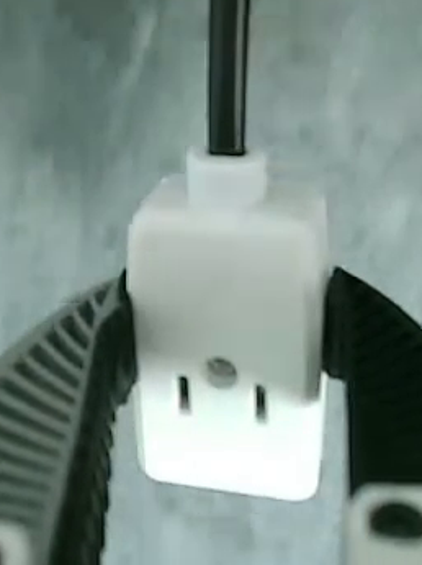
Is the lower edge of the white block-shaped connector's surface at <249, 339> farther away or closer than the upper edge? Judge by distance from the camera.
farther away
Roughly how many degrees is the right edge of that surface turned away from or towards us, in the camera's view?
10° towards
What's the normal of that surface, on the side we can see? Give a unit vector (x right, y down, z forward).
(-0.19, 0.46, -0.86)
